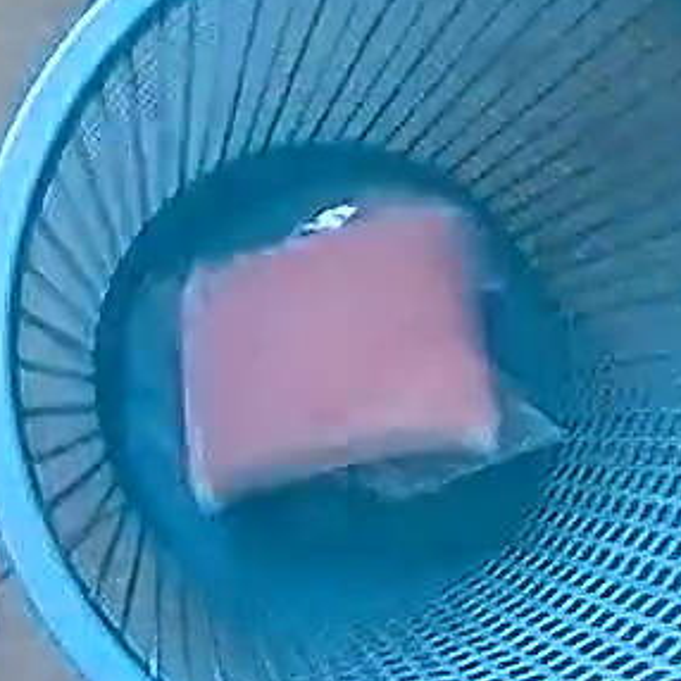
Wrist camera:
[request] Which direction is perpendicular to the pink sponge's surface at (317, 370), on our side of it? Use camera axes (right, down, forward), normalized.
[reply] x=0.00, y=-0.13, z=-0.99
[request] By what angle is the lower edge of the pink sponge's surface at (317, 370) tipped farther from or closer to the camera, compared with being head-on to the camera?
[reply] 7° closer
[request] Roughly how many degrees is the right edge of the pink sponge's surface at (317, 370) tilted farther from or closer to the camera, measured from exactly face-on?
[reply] 1° closer
